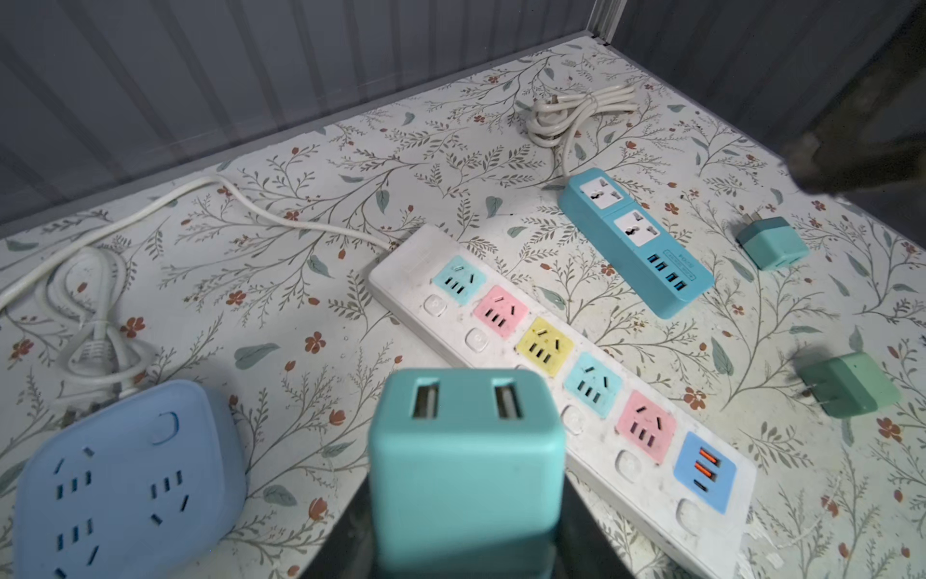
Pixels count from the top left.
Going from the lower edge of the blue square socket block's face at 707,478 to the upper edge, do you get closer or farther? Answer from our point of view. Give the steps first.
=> Normal (right, down, forward): [0.07, -0.52, -0.85]
Result: farther
